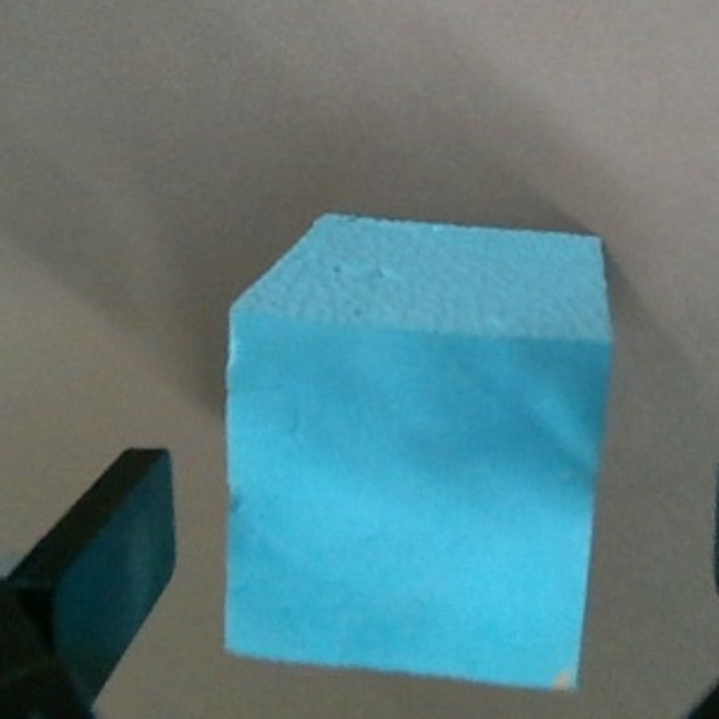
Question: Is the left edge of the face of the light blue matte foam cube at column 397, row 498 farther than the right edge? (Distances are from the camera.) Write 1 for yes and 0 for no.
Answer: 1

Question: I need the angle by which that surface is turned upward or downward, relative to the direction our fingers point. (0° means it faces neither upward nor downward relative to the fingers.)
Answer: downward by 6°

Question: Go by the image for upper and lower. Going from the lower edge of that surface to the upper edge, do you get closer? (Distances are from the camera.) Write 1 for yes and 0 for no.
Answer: 1

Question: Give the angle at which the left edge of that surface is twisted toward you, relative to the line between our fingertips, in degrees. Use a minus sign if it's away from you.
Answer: -3

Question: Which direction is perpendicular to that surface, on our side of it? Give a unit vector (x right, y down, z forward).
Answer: [-0.20, 0.40, -0.90]

